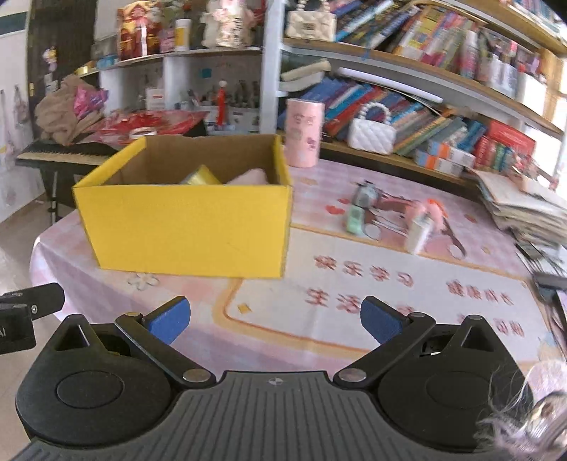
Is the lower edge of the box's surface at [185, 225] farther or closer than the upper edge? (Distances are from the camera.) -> farther
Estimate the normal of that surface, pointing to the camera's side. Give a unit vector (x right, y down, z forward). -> x=0.08, y=0.57, z=-0.82
